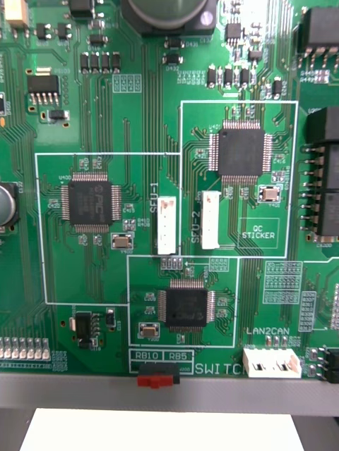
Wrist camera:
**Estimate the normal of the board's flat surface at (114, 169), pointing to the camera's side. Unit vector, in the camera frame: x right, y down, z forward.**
x=-0.02, y=0.17, z=-0.99

